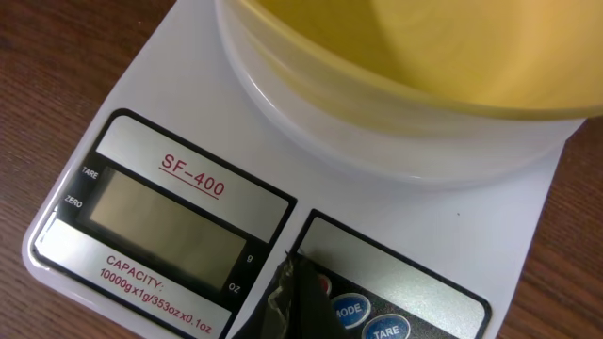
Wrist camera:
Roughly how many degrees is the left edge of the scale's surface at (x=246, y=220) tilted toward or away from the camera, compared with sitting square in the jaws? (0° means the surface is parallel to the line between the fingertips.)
toward by 2 deg
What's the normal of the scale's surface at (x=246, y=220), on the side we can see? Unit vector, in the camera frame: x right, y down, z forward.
[0.03, -0.10, -0.99]
